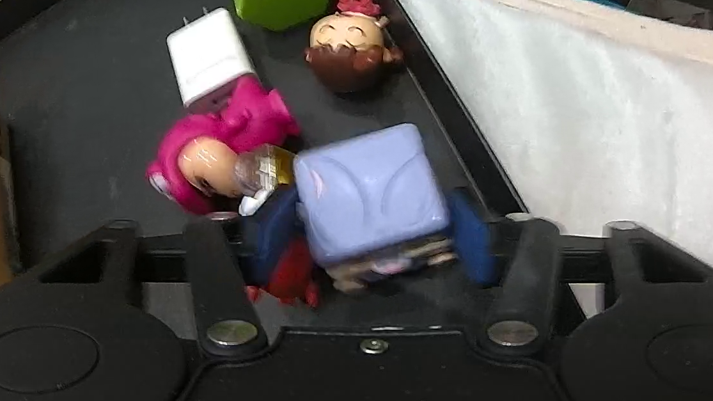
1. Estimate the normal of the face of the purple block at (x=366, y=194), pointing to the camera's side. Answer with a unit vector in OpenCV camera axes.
(-0.13, -0.19, -0.97)
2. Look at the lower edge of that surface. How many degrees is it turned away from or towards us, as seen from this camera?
towards us by 12°
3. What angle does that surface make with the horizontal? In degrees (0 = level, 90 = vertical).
9°
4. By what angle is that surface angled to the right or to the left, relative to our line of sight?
to the left by 6°
